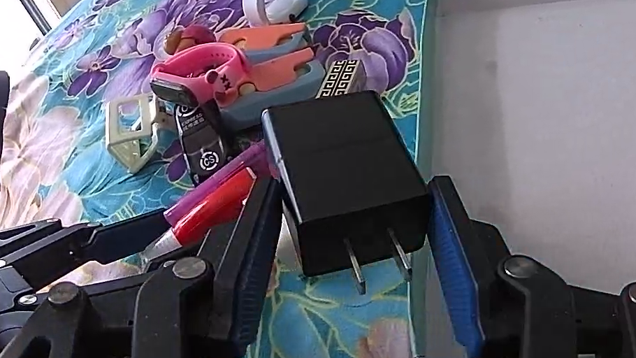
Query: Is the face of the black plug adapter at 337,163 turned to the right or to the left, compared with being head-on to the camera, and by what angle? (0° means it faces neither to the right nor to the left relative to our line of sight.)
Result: 4° to the left
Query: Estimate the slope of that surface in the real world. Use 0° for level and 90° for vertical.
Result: 16°
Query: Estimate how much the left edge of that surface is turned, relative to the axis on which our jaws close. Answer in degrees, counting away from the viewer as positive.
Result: 2
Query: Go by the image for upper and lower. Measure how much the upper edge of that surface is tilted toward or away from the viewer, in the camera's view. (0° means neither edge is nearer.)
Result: 43° away from the viewer
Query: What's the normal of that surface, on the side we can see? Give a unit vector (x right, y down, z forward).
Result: [-0.08, -0.66, -0.75]
